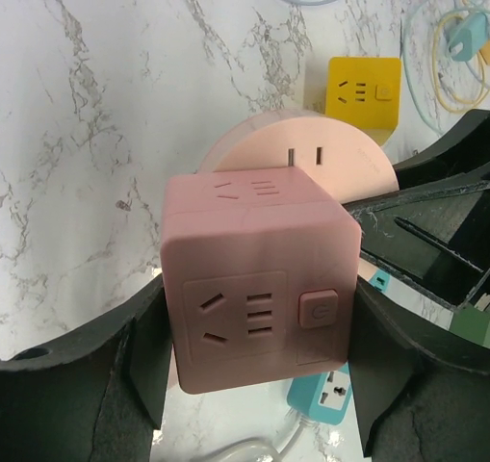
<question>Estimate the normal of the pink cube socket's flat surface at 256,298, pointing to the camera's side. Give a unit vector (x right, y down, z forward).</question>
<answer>x=0.14, y=0.39, z=-0.91</answer>
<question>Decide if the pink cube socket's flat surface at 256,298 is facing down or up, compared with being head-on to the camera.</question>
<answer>down</answer>
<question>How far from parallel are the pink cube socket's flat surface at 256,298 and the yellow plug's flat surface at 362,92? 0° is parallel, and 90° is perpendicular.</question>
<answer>31°</answer>
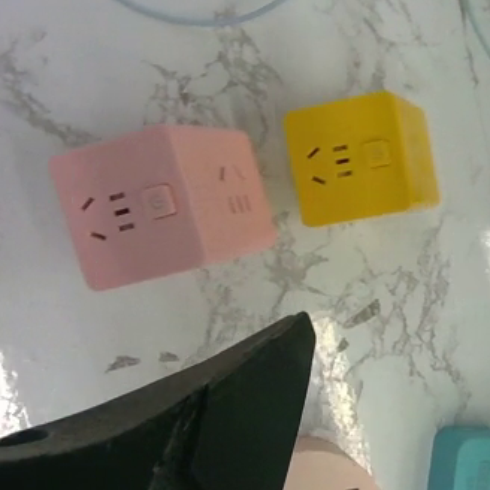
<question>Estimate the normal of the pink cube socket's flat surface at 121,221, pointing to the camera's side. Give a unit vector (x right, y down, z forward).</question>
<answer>x=-0.44, y=0.10, z=-0.89</answer>
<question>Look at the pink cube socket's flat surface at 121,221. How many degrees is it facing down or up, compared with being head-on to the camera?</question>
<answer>down by 5°</answer>
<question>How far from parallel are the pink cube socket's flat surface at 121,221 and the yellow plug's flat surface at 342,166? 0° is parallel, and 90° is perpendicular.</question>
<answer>6°</answer>
